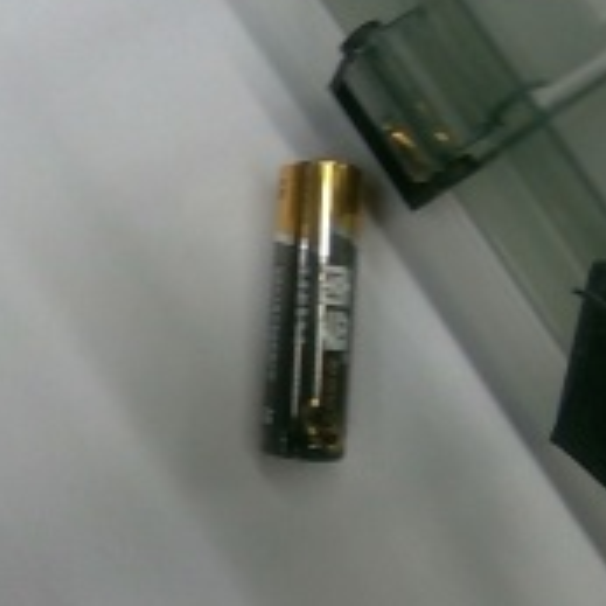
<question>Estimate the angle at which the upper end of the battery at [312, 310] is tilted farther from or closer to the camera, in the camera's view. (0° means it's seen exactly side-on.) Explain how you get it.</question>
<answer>Ends: upper [324, 159]; lower [299, 459]
Axis, lower to upper (right, down, forward): x=0.08, y=-1.00, z=0.04
Result: 2° farther.</answer>
